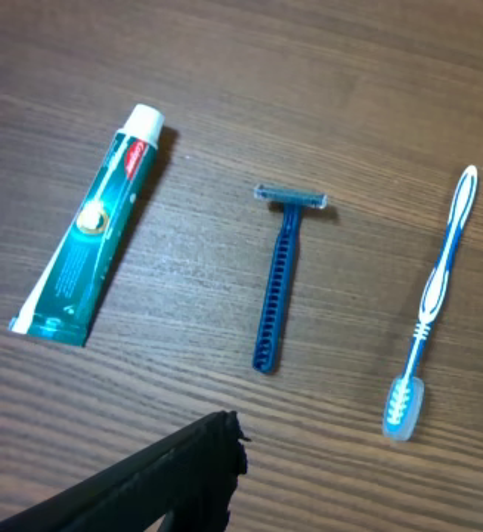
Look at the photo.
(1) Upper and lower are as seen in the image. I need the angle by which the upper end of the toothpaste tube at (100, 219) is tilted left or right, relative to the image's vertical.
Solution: 25 deg right
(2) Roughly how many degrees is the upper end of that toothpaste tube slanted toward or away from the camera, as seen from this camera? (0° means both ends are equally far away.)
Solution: 4 deg away
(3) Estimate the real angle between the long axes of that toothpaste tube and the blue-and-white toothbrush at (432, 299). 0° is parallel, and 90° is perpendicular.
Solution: 12 deg
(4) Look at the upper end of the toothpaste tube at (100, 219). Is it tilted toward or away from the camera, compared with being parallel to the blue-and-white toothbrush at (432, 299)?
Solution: toward
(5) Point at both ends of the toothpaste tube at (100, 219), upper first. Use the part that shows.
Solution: (153, 109) and (43, 339)
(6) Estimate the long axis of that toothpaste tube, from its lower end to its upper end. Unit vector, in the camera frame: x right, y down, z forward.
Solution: [0.34, -0.94, 0.07]
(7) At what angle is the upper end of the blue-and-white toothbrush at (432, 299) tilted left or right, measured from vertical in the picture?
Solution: 17 deg right
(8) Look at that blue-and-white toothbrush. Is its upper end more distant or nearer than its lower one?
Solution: more distant
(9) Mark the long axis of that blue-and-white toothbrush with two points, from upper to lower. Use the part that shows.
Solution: (472, 166) and (391, 438)
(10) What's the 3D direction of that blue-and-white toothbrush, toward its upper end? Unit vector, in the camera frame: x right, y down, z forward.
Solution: [0.39, -0.88, 0.27]
